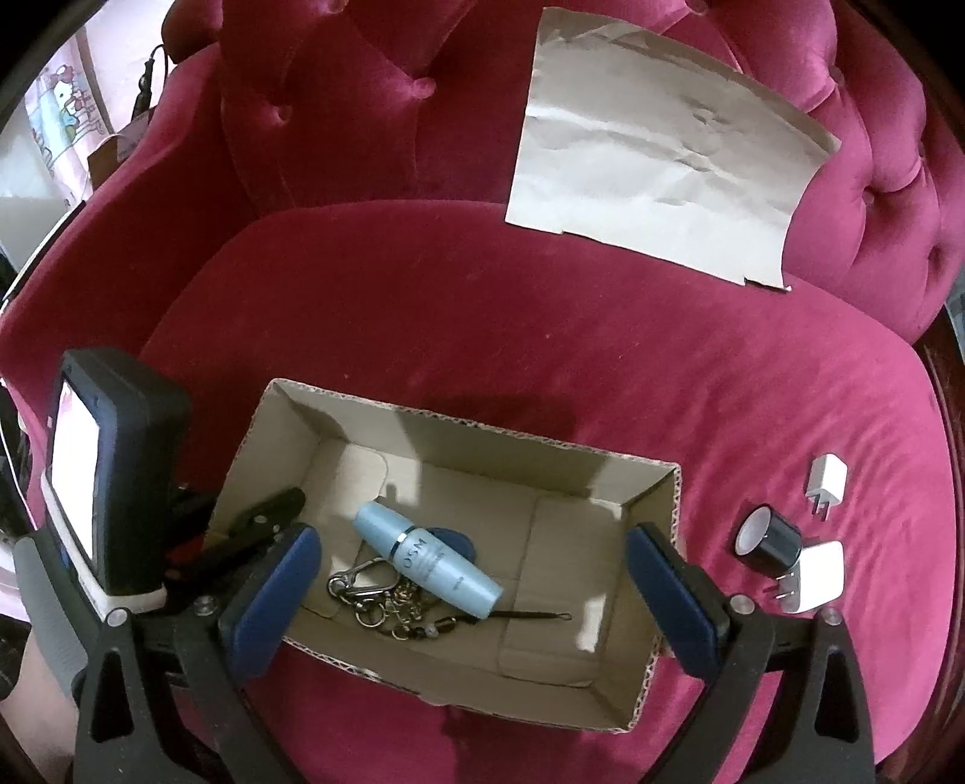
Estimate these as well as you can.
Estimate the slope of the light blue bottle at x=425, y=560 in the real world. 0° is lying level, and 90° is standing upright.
2°
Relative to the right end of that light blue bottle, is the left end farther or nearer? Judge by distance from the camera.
farther
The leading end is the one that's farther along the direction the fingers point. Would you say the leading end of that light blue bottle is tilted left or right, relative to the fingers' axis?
left
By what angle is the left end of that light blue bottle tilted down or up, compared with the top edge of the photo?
up by 35°
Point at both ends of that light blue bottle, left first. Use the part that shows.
x=358, y=510 and x=495, y=605
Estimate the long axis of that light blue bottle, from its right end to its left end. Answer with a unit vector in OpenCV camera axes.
x=-0.84, y=-0.43, z=0.33
